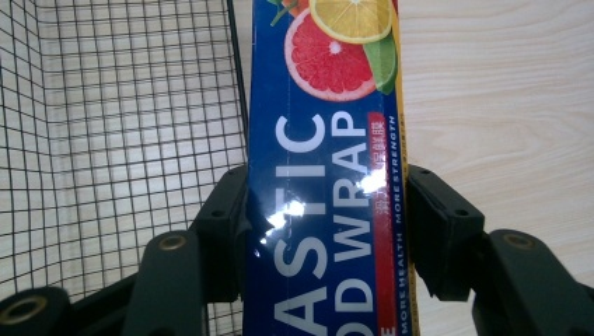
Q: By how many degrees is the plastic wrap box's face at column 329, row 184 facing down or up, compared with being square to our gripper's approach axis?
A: up by 31°
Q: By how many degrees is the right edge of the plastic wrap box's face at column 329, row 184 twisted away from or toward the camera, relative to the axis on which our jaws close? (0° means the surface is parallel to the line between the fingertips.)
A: away from the camera by 3°
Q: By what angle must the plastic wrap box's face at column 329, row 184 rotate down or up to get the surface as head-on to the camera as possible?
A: turn it down by 11°
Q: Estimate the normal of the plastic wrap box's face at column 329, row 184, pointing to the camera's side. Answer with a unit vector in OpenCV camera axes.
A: [0.06, -0.23, -0.97]
